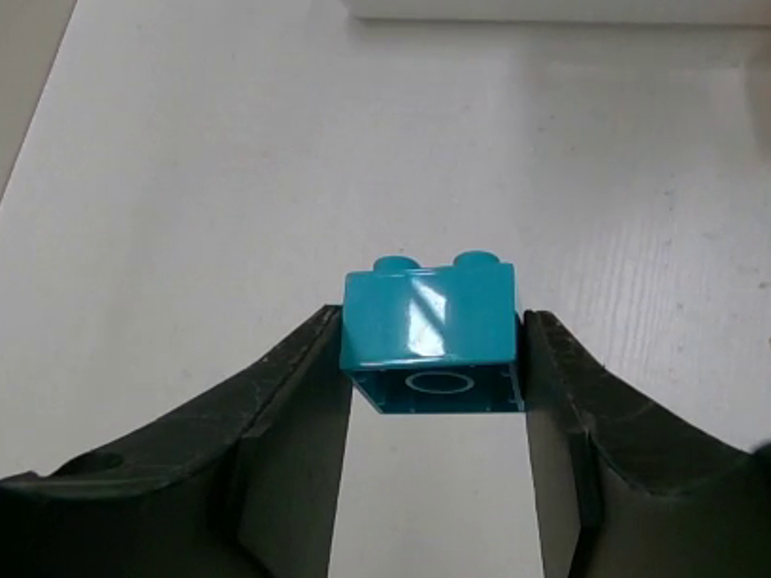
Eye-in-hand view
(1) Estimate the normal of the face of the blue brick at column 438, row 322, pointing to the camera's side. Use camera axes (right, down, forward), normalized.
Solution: x=-0.27, y=-0.26, z=-0.93
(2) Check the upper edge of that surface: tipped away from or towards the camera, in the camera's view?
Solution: Away from the camera.
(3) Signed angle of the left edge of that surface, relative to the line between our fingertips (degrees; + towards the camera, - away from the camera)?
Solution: -10
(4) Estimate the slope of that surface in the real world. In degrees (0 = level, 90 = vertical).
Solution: 11°.
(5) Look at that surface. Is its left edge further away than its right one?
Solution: Yes.
